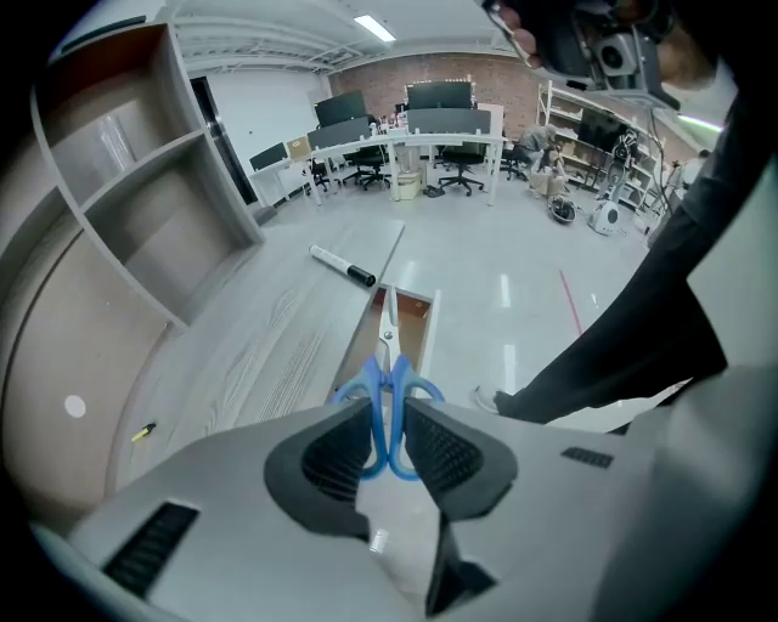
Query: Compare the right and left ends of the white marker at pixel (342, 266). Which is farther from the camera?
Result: the left end
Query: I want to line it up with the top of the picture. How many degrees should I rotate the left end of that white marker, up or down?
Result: turn it 29° down
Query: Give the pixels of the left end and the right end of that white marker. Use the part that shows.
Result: (309, 248) and (374, 283)
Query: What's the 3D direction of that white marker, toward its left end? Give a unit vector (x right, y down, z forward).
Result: (-0.74, -0.48, 0.47)
